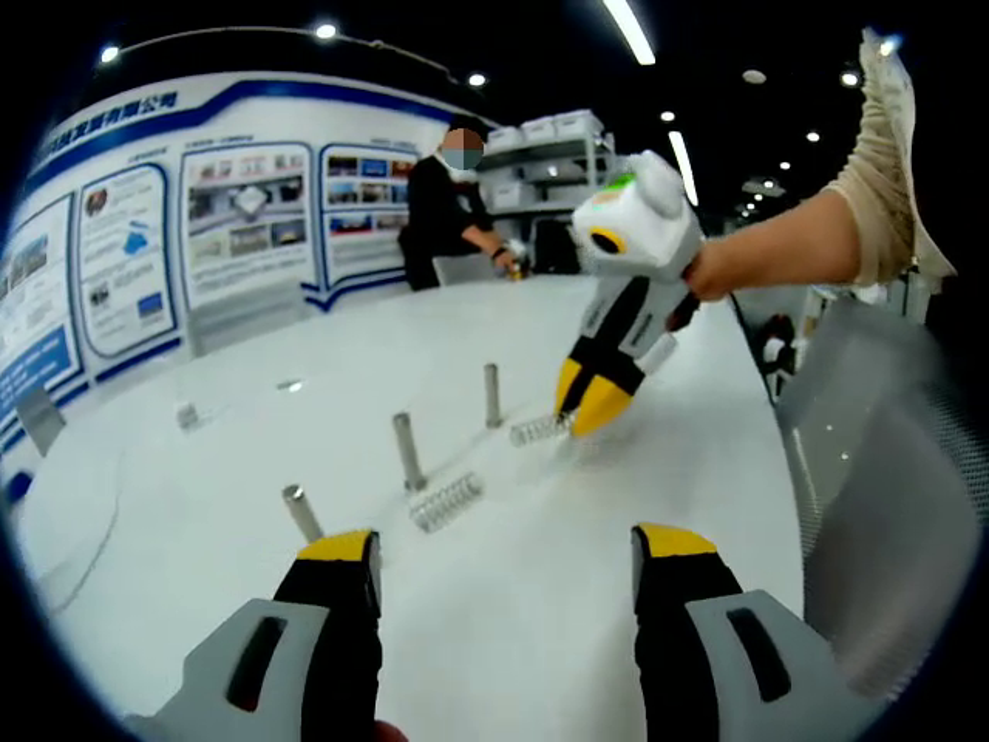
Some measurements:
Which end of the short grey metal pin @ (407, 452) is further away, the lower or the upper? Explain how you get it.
Ends: upper (399, 413); lower (417, 491)
Axis, lower to upper (right, down, forward): [-0.05, -0.93, -0.37]
Result: the lower end

